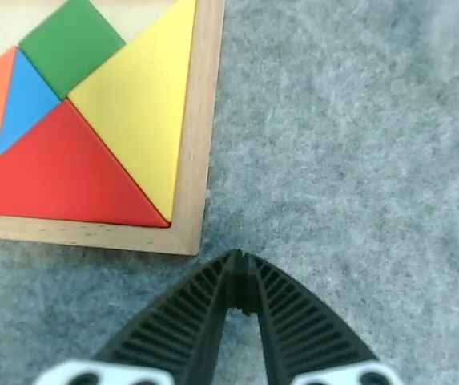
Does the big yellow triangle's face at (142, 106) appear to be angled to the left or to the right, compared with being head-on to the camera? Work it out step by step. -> Normal (right, down, forward): x=-0.17, y=-0.15, z=-0.97
Result: left
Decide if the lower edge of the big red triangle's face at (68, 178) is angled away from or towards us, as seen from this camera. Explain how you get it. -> Normal (right, down, forward): x=-0.20, y=-0.14, z=-0.97
Result: towards
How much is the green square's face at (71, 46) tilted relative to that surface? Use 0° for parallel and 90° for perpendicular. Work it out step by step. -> Normal (right, down, forward): x=-0.17, y=-0.17, z=-0.97
Other normal: x=-0.20, y=-0.14, z=-0.97
Result: 2 degrees
